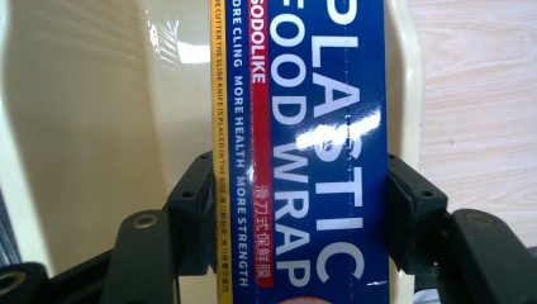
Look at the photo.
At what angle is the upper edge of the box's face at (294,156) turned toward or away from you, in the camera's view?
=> 2 deg toward
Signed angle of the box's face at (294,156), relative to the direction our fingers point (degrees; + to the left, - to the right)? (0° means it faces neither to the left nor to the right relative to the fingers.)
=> -4
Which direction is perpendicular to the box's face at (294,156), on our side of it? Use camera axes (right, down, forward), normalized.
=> [0.07, 0.02, -1.00]
